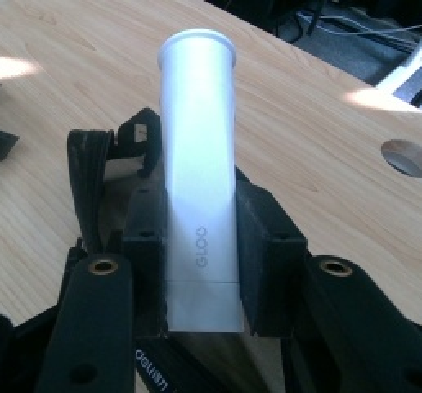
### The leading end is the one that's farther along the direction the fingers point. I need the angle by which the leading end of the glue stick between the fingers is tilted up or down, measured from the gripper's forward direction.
56 deg up

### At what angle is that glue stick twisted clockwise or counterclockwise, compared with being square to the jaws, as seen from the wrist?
1 deg counterclockwise

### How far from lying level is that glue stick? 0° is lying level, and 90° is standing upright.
21 deg

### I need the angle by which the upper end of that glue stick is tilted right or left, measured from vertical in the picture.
2 deg left

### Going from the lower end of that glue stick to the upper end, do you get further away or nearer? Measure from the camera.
further away

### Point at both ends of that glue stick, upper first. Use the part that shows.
(193,29) and (205,331)

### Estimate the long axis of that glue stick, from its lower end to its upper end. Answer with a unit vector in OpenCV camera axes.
x=-0.05, y=-0.96, z=0.27

